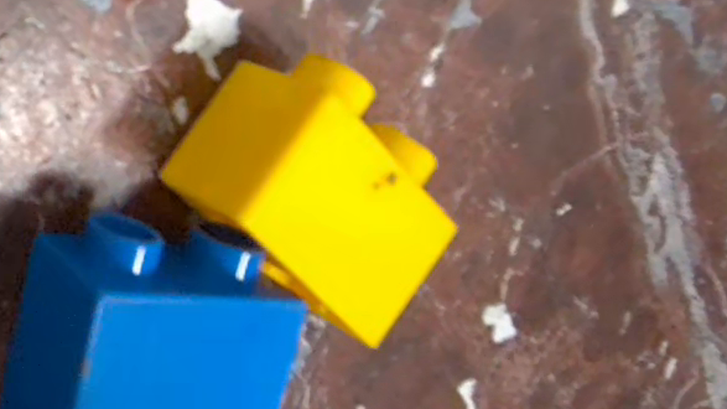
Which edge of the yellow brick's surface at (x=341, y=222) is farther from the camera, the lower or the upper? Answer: the lower edge
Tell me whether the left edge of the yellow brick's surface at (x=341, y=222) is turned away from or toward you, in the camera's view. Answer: toward
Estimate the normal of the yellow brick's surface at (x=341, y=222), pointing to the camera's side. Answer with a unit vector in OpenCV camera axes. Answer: x=0.72, y=0.33, z=-0.60
